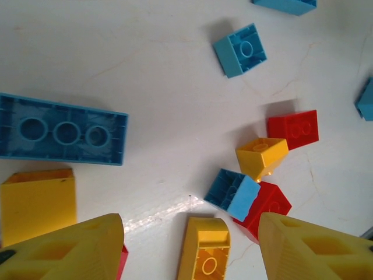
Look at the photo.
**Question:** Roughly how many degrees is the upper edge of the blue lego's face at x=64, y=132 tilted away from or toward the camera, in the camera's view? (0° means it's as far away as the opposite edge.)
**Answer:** Away from the camera by 1 degree

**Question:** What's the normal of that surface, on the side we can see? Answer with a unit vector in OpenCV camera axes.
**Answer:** [0.49, 0.01, -0.87]

